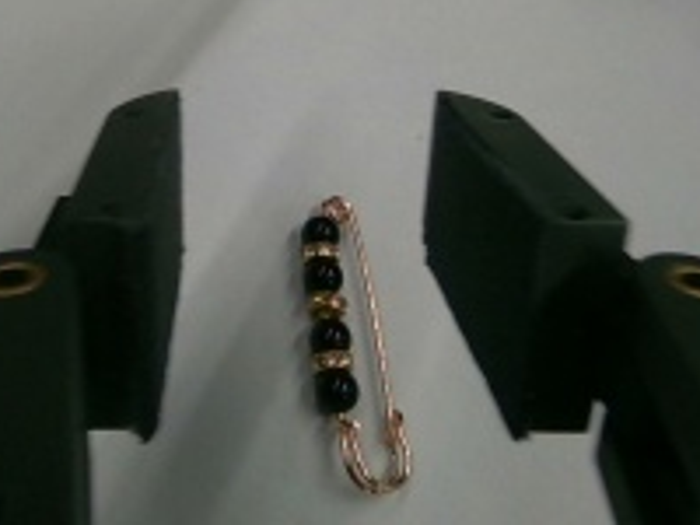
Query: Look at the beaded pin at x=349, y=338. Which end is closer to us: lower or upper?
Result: the lower end
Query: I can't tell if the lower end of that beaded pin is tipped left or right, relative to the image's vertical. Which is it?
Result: right
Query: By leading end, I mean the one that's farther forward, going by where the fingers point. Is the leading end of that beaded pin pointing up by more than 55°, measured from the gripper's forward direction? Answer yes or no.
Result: no
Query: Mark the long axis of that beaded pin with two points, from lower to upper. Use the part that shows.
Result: x=377, y=493 and x=324, y=199
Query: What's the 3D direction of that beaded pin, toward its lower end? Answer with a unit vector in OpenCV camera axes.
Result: (0.17, 0.94, -0.31)
